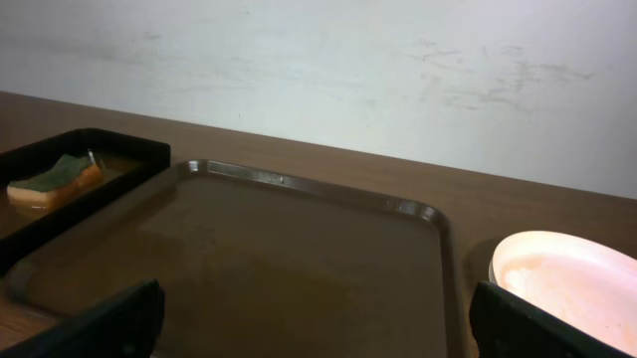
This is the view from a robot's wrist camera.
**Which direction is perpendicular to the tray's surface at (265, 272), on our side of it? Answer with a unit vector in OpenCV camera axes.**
[0.07, -0.87, -0.48]

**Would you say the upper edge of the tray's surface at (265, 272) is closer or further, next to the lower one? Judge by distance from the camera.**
further

